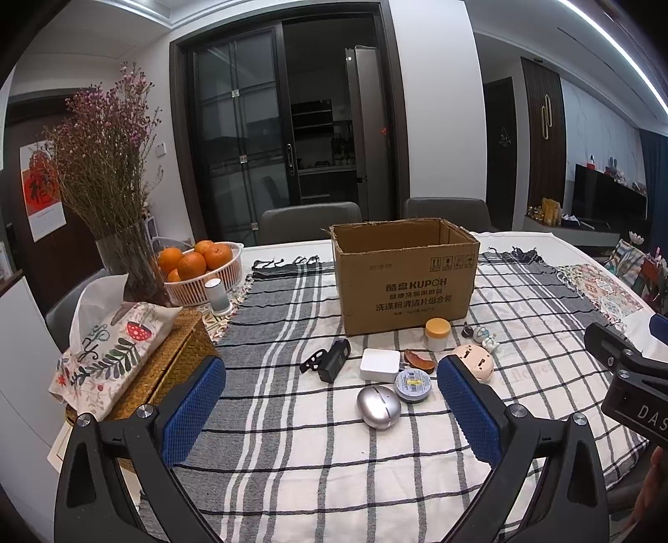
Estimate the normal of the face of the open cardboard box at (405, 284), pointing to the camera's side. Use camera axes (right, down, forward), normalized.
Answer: (0.07, 0.45, -0.89)
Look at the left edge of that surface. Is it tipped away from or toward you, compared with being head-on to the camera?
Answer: toward me
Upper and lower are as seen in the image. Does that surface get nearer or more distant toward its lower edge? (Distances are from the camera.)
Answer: more distant
